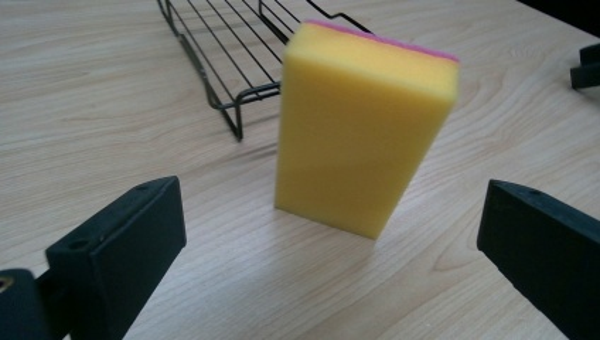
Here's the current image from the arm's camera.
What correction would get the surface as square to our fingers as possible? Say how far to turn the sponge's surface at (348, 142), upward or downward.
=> turn it upward by 30°
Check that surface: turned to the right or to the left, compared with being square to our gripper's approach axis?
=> to the left
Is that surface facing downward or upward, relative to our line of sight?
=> downward
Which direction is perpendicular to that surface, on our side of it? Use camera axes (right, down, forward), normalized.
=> (-0.28, 0.71, -0.65)
